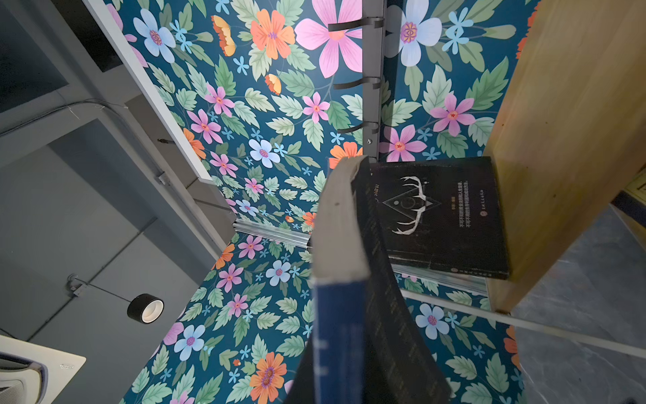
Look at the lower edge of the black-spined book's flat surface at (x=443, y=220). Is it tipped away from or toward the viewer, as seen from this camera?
Toward the viewer
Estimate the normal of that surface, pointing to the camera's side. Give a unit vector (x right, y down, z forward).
x=-0.37, y=-0.65, z=-0.66
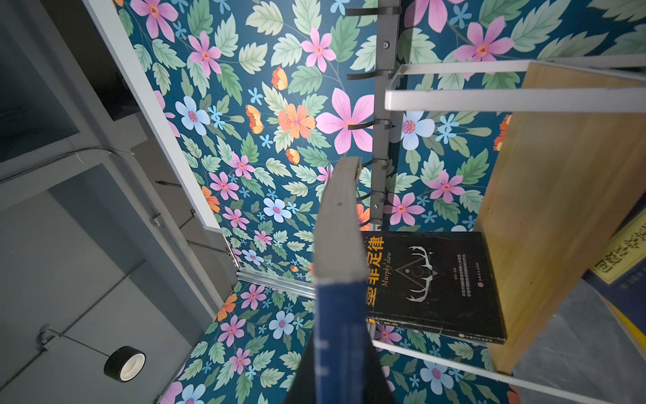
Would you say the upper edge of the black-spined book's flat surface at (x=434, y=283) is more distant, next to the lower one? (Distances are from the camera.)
Yes
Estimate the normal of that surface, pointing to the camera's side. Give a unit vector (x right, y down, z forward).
x=-0.33, y=-0.75, z=-0.57
